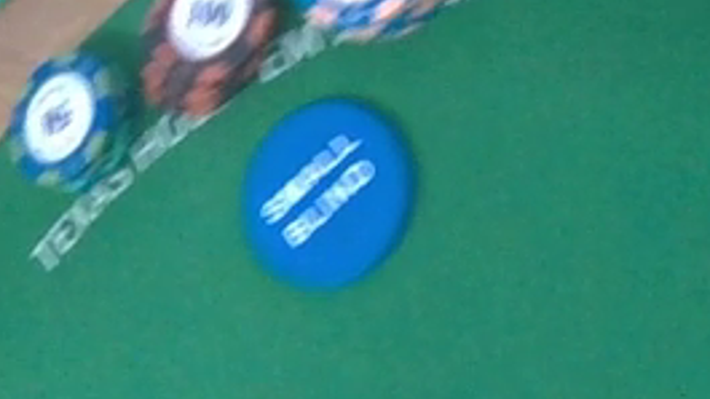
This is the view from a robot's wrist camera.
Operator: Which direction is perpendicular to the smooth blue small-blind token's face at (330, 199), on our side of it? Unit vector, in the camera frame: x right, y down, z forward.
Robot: [-0.45, -0.15, -0.88]
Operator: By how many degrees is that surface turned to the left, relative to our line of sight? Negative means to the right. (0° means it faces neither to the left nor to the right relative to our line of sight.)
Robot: 29
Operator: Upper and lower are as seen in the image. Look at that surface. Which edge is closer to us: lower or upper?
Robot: lower
